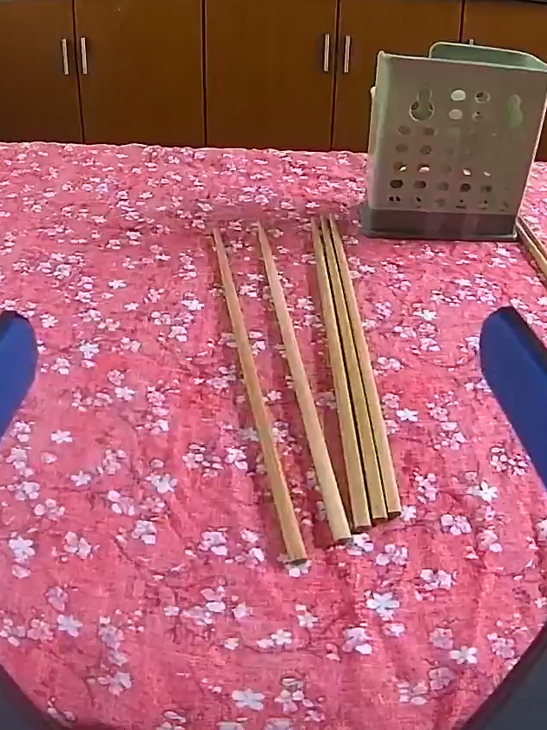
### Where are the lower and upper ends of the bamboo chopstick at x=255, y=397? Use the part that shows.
x=299, y=561 and x=216, y=229

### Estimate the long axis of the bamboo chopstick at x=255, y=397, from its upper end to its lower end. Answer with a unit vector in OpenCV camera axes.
x=0.20, y=0.70, z=-0.68

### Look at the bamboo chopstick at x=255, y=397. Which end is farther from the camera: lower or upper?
the upper end

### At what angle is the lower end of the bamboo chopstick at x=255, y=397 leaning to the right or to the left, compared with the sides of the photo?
to the right by 14 deg

